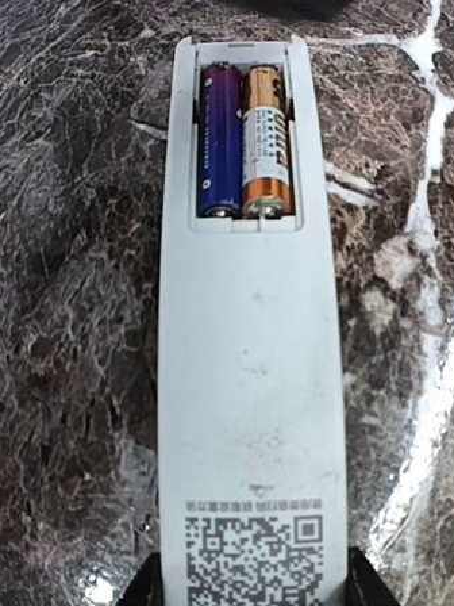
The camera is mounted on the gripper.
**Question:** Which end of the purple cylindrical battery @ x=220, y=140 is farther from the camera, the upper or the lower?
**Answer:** upper

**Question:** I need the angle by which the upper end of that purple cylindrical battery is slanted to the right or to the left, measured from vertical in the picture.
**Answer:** 0°

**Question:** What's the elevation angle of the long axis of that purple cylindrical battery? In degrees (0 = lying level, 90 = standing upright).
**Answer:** 0°

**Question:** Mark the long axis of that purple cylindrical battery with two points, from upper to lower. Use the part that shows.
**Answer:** x=220, y=64 and x=220, y=217

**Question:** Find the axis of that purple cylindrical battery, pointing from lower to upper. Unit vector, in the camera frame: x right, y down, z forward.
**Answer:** [-0.01, -0.96, 0.29]

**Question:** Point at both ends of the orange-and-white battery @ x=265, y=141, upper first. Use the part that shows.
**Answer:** x=264, y=66 and x=266, y=217

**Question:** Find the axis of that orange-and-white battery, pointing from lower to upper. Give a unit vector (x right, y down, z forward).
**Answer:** [0.02, -0.95, 0.30]

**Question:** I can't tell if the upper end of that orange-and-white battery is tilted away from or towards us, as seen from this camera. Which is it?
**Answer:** away

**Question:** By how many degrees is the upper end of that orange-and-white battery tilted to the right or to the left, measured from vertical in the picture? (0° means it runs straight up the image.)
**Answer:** left by 1°

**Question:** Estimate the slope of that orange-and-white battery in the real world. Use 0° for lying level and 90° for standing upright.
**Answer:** 1°

